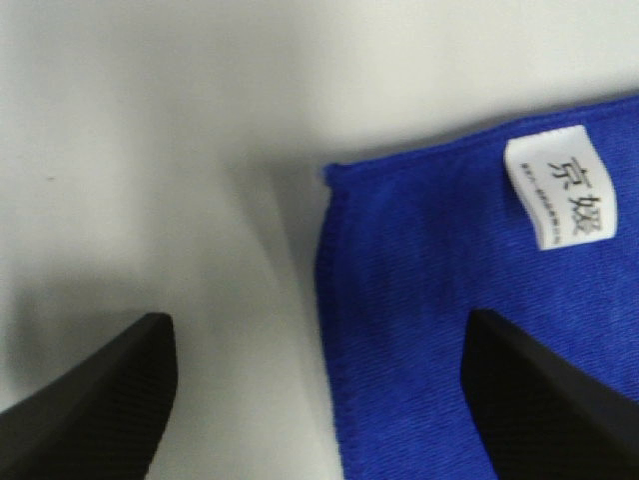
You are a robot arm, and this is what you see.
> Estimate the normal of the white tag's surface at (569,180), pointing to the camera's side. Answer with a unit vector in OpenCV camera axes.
x=0.07, y=-0.43, z=-0.90
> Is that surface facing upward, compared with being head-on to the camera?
yes
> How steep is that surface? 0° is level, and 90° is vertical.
33°
